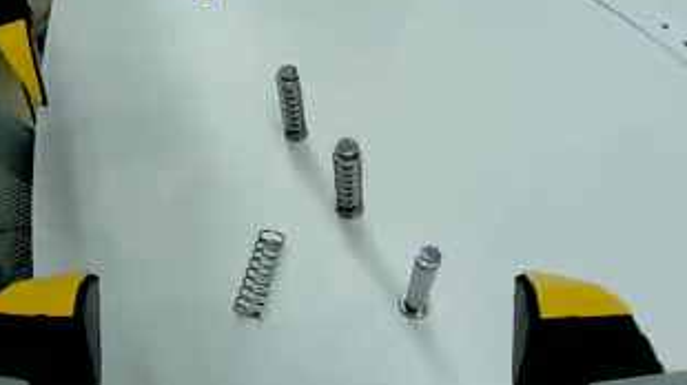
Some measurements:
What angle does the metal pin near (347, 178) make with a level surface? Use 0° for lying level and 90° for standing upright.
89 deg
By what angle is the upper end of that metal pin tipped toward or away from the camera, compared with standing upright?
away from the camera by 1 deg
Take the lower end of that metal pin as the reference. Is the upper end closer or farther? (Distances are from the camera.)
closer
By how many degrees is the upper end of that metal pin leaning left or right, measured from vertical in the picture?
left by 4 deg
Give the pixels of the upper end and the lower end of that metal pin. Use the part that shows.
(345, 138) and (350, 218)
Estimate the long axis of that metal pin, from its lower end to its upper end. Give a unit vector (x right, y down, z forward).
[-0.05, -0.60, -0.80]
